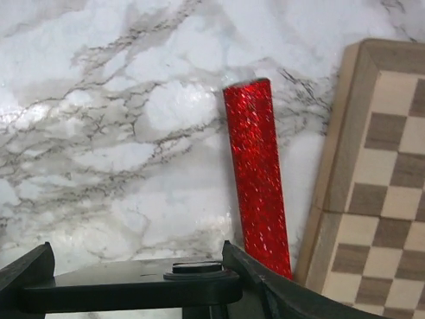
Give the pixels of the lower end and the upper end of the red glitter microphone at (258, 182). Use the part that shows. (271, 280) and (244, 82)
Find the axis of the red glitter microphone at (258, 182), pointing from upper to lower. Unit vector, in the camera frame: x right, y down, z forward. x=0.17, y=0.98, z=0.10
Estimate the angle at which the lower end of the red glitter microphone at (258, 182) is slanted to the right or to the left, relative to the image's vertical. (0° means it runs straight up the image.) 8° right
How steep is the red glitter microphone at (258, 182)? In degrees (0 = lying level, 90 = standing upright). 3°
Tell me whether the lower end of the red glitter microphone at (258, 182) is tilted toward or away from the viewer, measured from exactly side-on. away
